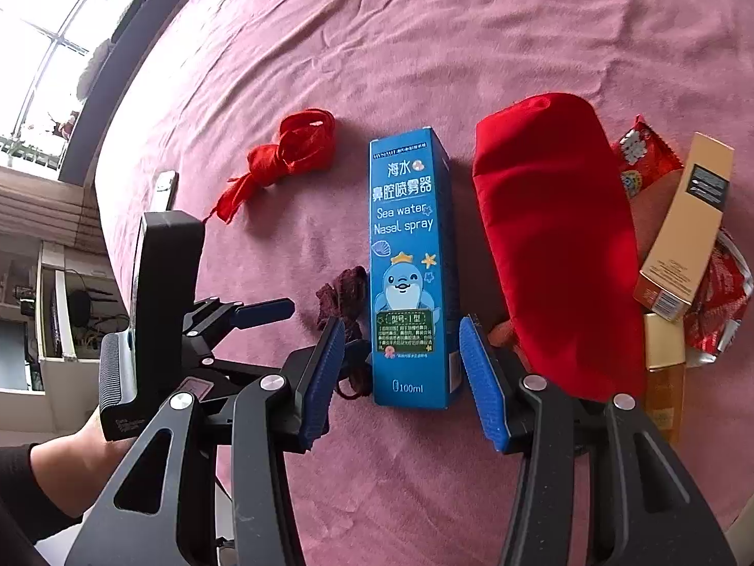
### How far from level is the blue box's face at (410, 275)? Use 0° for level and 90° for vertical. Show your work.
Normal (right, down, forward): (-0.44, -0.10, -0.89)
Up: (-0.44, -0.07, -0.89)
Result: 2 degrees.

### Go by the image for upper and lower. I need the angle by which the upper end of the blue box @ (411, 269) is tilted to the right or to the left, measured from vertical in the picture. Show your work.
Ends: upper (402, 129); lower (418, 409)
Result: To the left by 3 degrees.

